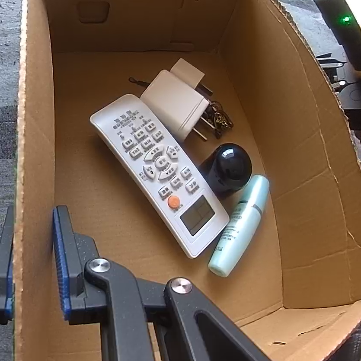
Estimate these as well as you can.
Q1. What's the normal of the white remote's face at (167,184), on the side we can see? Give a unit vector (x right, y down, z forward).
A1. (0.44, -0.24, -0.87)

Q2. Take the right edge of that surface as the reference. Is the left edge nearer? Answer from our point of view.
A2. Yes.

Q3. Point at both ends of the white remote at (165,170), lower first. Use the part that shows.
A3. (212,244) and (111,98)

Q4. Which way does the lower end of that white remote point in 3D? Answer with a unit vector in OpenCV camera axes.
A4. (0.58, 0.81, 0.07)

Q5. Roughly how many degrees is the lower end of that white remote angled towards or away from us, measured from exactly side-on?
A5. 0 degrees.

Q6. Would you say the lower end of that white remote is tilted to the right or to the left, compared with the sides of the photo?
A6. To the right.

